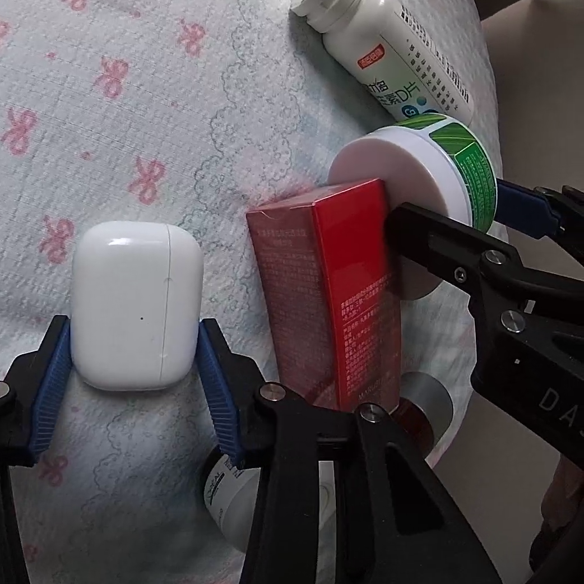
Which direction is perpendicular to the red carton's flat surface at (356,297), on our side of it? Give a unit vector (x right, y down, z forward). (0.61, 0.16, -0.78)
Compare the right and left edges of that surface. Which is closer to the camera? left
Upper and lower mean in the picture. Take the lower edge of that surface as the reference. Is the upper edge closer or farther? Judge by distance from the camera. closer
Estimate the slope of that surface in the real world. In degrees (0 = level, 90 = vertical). 2°
